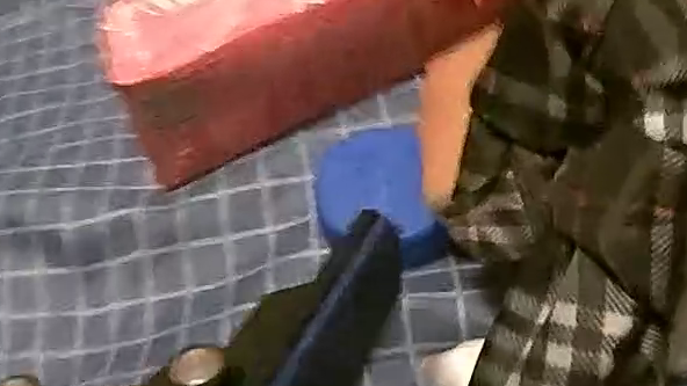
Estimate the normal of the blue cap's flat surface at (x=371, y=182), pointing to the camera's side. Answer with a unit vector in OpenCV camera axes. (-0.25, -0.58, -0.78)
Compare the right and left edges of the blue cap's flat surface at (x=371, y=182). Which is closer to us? The right edge
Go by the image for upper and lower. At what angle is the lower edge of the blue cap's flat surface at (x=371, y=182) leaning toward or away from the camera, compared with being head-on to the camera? Toward the camera by 37 deg
